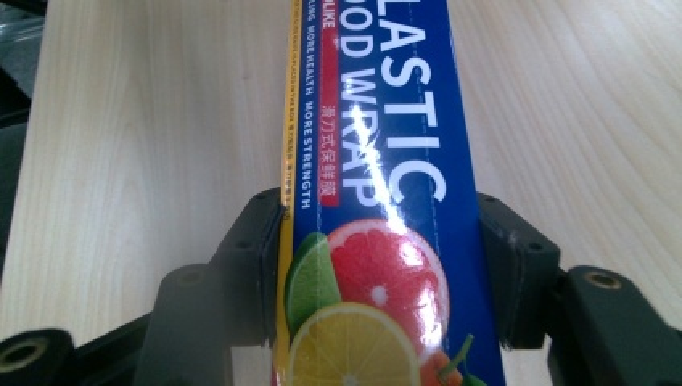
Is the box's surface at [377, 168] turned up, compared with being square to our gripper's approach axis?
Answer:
yep
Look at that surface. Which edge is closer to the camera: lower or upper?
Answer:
lower
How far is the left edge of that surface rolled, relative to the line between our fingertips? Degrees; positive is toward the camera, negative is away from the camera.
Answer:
-3
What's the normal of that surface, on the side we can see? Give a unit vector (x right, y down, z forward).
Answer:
x=-0.04, y=-0.32, z=-0.95
